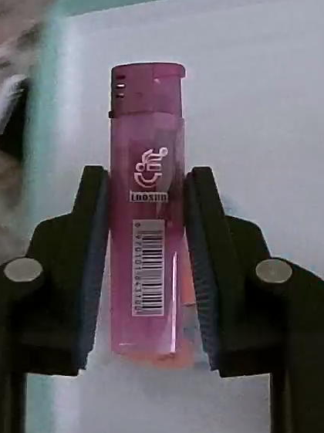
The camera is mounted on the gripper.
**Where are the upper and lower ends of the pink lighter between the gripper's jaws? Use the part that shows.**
(150, 62) and (147, 359)

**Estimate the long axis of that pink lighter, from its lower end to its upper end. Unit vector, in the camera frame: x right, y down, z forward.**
[0.01, -0.98, -0.19]

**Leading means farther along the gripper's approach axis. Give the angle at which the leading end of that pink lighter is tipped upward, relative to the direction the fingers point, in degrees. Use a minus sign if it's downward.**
67

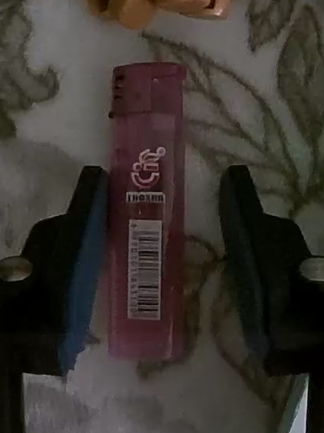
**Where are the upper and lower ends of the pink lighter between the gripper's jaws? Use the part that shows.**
(149, 62) and (144, 359)

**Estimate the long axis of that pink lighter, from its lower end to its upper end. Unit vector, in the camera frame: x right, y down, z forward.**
[0.02, -1.00, -0.07]

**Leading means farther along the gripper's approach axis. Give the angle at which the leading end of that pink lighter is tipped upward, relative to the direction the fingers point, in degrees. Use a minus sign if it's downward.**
60

